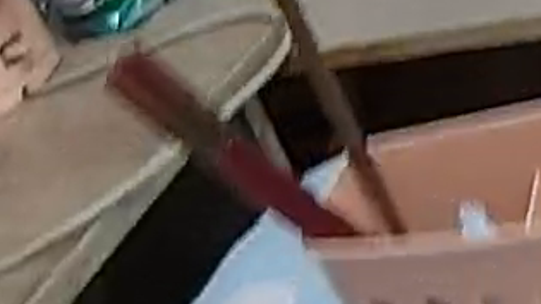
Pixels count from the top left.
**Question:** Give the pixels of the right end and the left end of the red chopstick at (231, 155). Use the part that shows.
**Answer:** (348, 247) and (117, 61)

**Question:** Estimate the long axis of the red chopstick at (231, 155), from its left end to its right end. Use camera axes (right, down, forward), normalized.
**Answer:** [0.71, 0.57, 0.40]

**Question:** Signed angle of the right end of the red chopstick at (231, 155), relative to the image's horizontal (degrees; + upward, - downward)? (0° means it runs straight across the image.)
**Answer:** -39

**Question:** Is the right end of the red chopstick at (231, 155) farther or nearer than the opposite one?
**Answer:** farther

